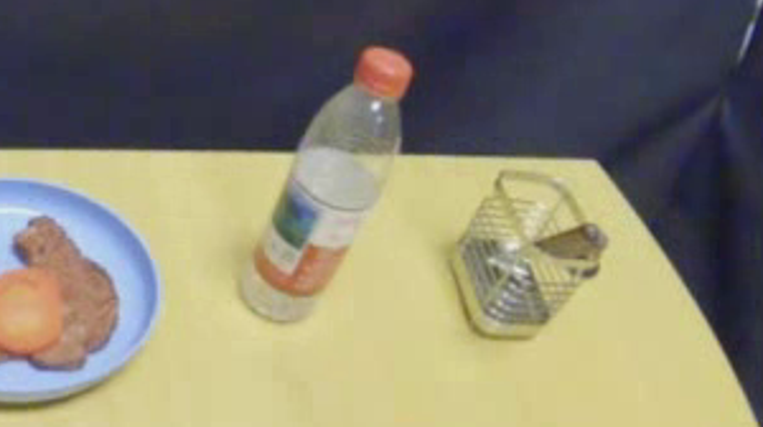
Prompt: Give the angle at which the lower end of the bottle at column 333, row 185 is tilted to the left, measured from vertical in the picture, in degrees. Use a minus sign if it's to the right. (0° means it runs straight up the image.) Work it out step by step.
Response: Ends: lower column 267, row 317; upper column 388, row 51
Result: 25

